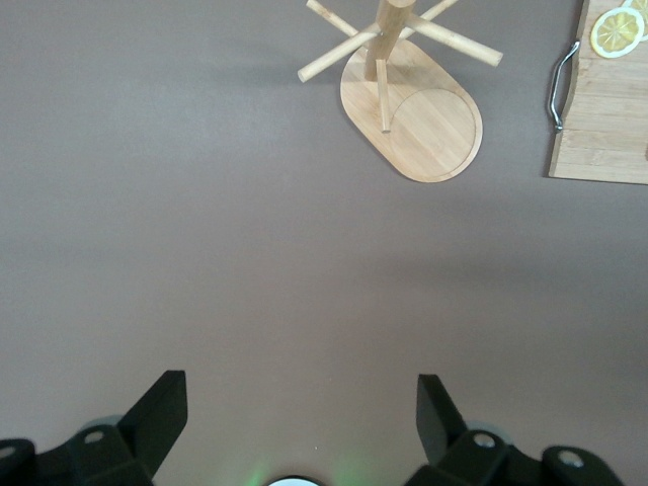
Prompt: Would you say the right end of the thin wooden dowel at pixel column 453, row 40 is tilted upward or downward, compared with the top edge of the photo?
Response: Downward.

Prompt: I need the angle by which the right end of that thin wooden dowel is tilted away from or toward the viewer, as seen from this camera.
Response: Toward the viewer by 15°.

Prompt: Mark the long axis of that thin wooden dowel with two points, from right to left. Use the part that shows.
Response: column 500, row 60 and column 407, row 20

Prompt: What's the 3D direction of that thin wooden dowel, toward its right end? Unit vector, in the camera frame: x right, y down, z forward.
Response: x=0.80, y=0.53, z=-0.29

